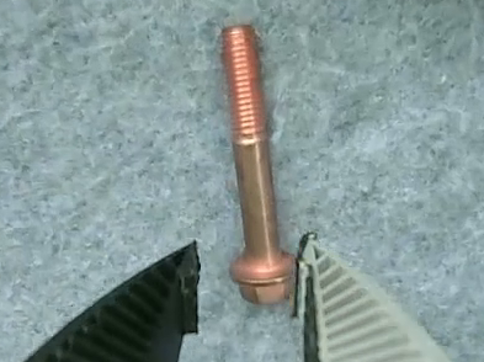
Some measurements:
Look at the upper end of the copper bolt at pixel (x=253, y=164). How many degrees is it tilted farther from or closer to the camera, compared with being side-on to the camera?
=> 12° closer
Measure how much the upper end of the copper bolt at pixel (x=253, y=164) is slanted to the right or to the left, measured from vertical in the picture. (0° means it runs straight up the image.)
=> 7° left
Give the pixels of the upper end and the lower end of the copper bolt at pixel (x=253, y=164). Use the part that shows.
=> (x=237, y=25) and (x=269, y=303)
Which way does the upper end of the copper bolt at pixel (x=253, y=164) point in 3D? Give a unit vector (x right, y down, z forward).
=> x=-0.12, y=-0.97, z=-0.22
